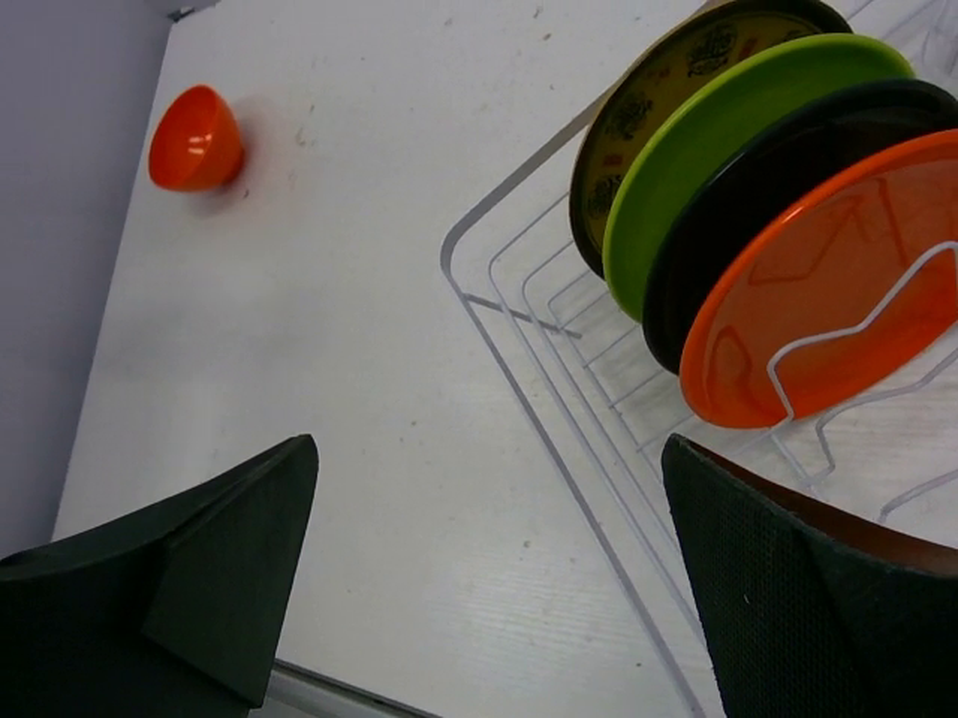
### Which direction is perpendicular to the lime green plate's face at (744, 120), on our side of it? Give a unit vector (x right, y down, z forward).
(0.27, 0.70, -0.66)

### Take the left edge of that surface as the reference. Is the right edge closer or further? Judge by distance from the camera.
further

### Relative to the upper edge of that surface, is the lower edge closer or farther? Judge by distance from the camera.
farther

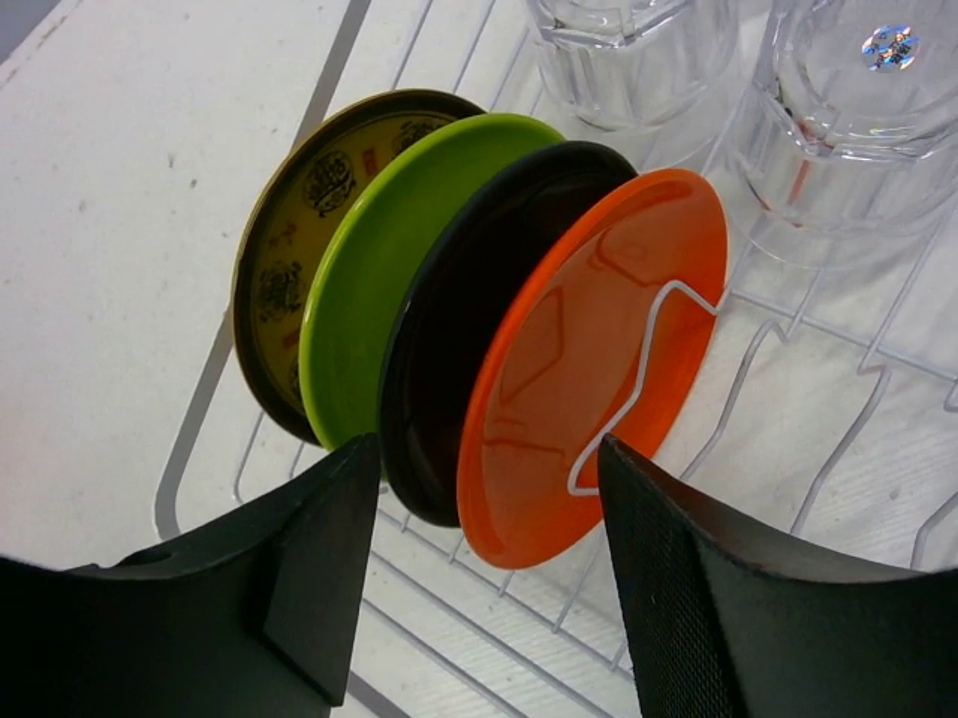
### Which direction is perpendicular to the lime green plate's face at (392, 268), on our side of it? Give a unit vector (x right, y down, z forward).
(0.68, 0.41, -0.60)

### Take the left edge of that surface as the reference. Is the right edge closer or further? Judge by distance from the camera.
further

